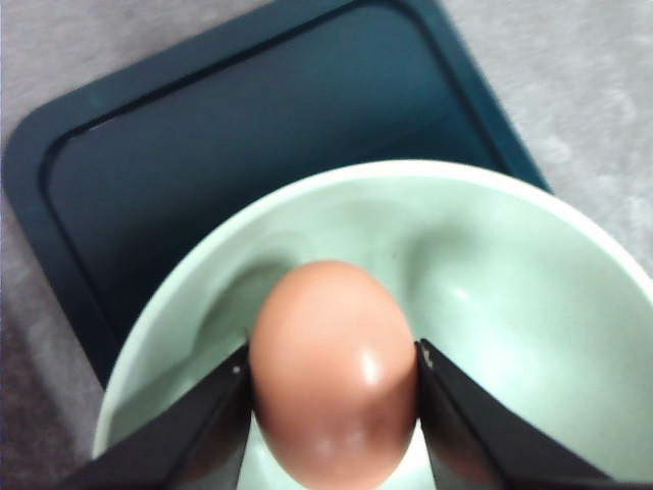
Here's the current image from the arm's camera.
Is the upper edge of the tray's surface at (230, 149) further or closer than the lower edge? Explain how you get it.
Normal (right, down, forward): (0.06, -0.11, -0.99)
Result: further
